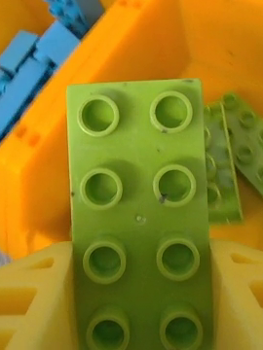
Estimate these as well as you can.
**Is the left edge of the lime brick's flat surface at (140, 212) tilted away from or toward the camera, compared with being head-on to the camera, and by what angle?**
1° away from the camera

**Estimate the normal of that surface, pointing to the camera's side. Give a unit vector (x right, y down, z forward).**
(-0.05, 0.02, -1.00)

